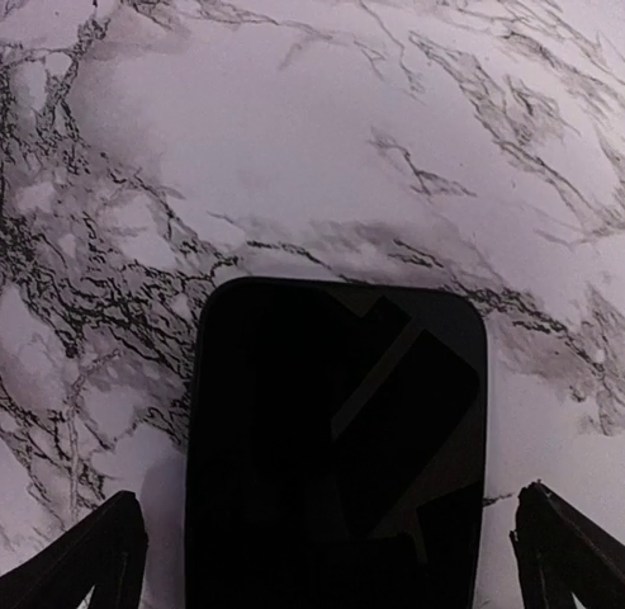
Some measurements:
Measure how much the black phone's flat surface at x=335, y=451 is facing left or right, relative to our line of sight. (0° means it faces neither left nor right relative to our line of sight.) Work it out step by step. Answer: Normal (right, down, forward): [0.06, -0.22, -0.97]
Result: right by 7 degrees
